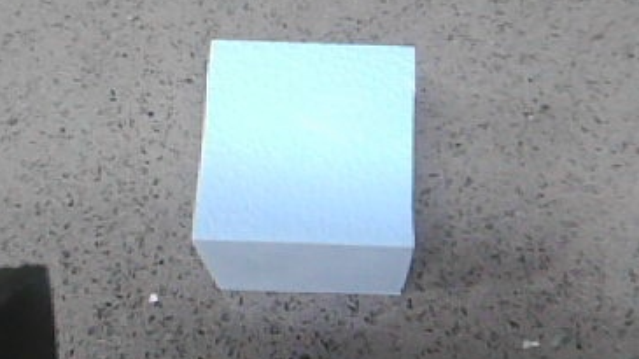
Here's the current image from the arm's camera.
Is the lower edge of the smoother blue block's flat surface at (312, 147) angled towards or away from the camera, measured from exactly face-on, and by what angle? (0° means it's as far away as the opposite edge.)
Towards by 23°
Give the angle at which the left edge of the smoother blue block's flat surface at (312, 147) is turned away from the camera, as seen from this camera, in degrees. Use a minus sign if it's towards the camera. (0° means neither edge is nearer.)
2
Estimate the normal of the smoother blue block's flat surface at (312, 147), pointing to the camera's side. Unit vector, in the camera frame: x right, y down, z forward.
[-0.03, -0.35, -0.94]
